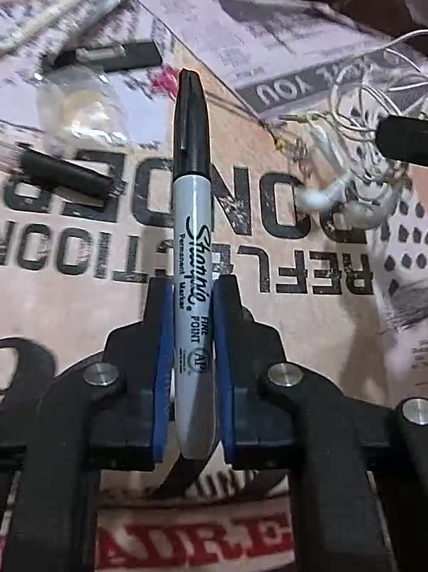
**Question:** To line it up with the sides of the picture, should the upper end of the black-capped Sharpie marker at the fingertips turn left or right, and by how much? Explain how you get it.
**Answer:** Ends: upper (190, 69); lower (195, 458)
Result: Turn it right by 1 degree

